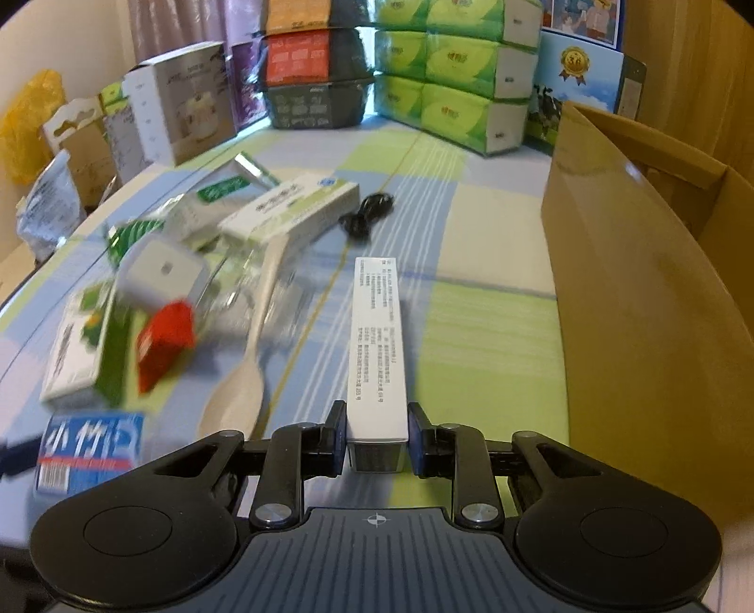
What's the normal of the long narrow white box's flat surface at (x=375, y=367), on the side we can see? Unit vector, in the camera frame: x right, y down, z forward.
[-0.03, -0.75, -0.66]

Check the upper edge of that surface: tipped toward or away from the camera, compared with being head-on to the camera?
away

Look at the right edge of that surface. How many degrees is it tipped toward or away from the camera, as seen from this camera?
2° toward

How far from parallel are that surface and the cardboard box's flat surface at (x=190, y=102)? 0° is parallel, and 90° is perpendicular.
86°

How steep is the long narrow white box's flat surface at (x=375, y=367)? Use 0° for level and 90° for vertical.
4°

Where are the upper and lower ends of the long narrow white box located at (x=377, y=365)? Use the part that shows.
(x=376, y=257) and (x=378, y=472)

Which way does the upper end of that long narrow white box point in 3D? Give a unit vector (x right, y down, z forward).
[0.00, -0.67, 0.74]

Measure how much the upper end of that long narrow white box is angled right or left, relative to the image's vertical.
0°

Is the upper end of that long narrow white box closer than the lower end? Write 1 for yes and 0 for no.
0

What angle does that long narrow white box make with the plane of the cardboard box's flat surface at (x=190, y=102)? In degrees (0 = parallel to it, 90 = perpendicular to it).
35°

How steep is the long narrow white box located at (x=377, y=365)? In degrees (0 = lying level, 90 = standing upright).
4°

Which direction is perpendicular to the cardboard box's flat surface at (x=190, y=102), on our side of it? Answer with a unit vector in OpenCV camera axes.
[0.82, 0.42, -0.39]

